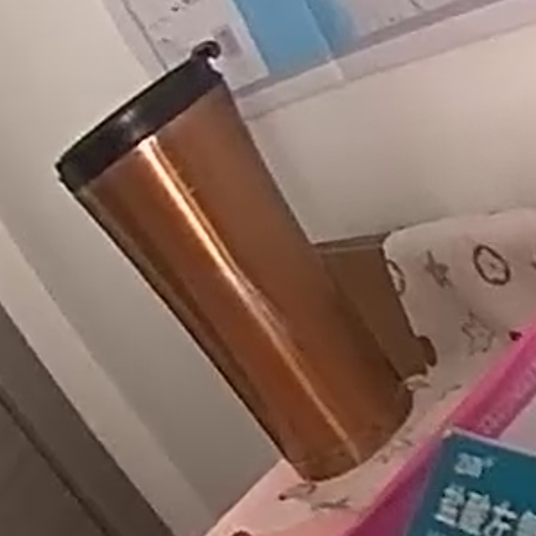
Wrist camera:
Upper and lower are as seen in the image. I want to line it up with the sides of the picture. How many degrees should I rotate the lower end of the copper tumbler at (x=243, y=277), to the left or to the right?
Turn it 34° left

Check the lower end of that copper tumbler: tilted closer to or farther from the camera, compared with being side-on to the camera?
Farther

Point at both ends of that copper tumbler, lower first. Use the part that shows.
(x=368, y=455) and (x=126, y=97)

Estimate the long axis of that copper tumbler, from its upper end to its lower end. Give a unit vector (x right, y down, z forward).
(0.55, 0.79, 0.27)

